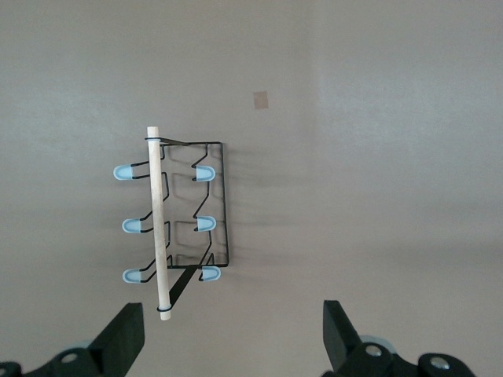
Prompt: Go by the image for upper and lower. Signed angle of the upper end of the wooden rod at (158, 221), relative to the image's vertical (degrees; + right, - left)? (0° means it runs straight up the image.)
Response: -4

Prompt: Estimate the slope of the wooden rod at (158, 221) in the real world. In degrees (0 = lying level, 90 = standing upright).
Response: 6°.

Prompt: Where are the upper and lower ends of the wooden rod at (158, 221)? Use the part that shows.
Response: (153, 126) and (165, 320)

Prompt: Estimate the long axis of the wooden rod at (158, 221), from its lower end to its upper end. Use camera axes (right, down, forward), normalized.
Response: x=-0.06, y=-1.00, z=0.01

